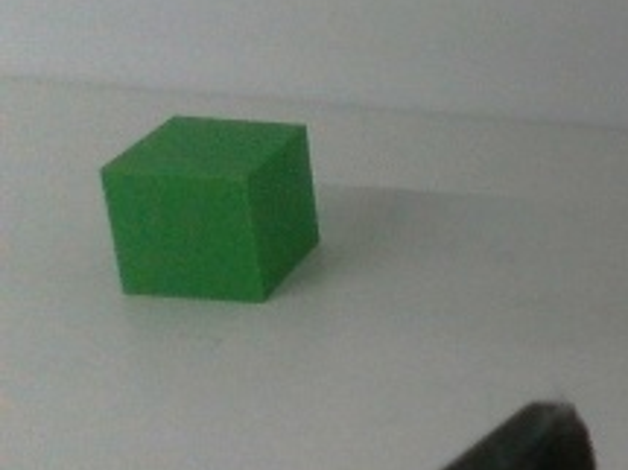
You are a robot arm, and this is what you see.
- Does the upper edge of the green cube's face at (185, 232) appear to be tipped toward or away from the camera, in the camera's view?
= Toward.
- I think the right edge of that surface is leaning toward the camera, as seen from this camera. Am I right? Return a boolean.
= True
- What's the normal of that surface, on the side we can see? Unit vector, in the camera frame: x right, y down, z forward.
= (-0.29, 0.48, -0.83)
